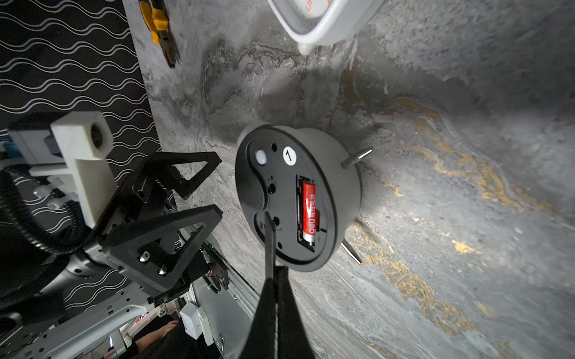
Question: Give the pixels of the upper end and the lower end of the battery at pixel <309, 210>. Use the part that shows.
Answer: <308, 179> and <309, 243>

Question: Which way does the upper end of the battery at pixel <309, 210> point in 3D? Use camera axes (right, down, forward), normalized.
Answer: x=-0.06, y=-0.91, z=-0.41

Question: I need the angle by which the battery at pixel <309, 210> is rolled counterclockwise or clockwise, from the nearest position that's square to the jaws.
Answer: 5 degrees counterclockwise

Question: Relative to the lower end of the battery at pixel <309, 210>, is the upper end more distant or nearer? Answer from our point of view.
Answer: Nearer

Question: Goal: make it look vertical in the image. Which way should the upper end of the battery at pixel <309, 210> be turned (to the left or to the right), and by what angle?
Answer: Turn it 1 degree to the right

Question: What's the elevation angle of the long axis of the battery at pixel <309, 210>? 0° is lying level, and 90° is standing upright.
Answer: 2 degrees

